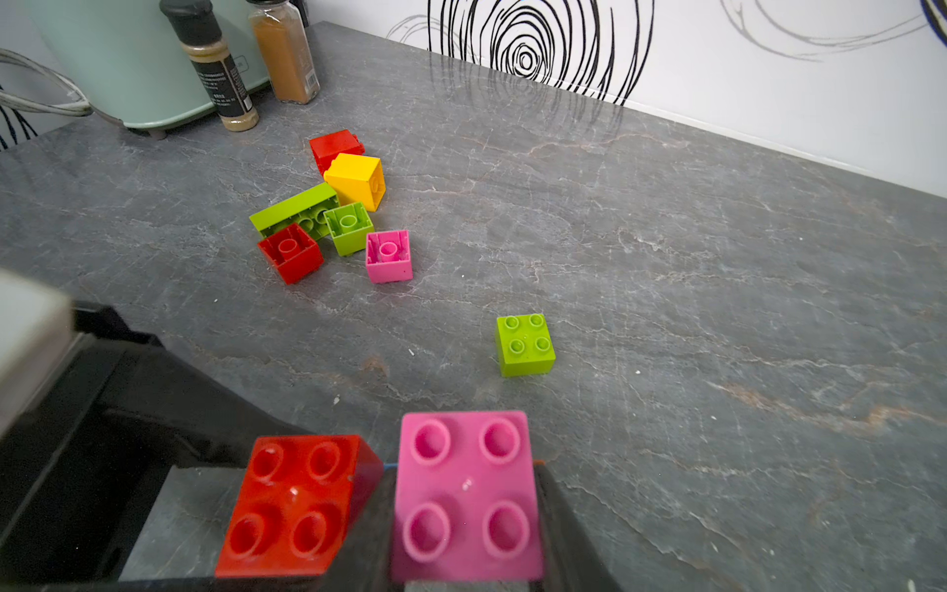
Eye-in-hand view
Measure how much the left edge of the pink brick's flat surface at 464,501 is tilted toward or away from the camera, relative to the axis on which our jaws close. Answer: away by 3°
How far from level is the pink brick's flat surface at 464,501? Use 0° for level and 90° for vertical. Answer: 5°
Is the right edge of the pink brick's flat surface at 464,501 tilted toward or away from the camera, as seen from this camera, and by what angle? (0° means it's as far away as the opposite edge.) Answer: toward by 3°
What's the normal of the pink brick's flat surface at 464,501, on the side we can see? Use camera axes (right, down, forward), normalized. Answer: [-0.04, -0.57, -0.82]
